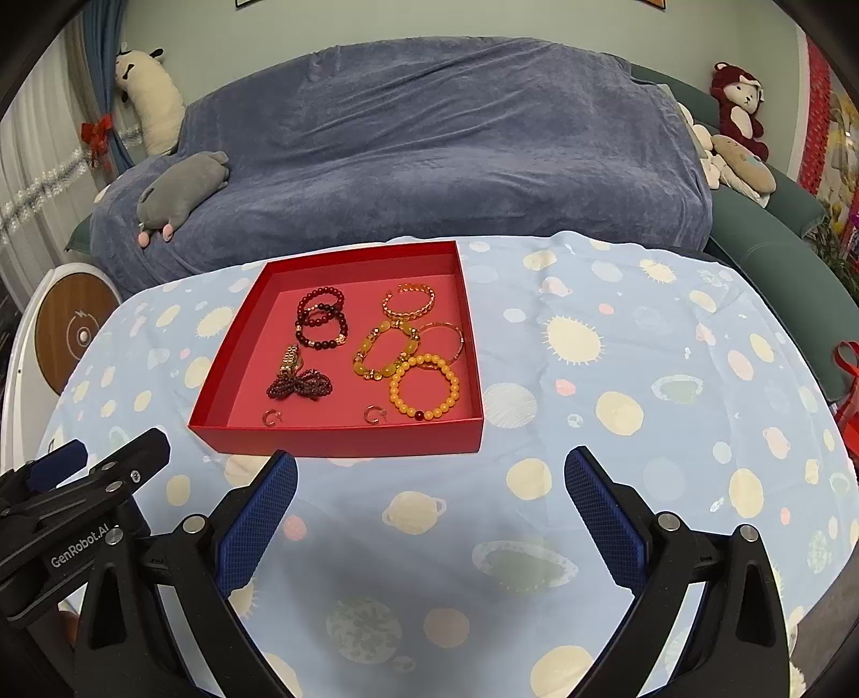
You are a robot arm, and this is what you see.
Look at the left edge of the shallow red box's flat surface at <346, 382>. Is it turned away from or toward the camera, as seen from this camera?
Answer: Away
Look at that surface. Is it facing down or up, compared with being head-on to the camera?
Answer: Up
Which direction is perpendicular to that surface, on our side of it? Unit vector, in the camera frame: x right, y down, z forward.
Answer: (-0.08, -0.68, -0.73)
